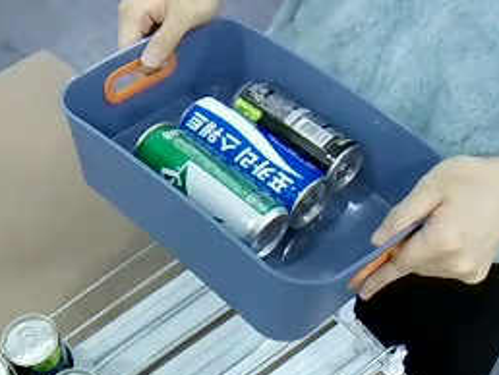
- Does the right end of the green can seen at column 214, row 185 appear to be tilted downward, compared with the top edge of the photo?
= Yep.
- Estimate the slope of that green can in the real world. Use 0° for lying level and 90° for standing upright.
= 0°.
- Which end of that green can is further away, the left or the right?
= The left end.
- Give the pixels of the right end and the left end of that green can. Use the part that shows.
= column 281, row 241 and column 145, row 132
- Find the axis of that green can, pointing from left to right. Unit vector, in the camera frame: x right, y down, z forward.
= x=0.70, y=0.57, z=-0.43
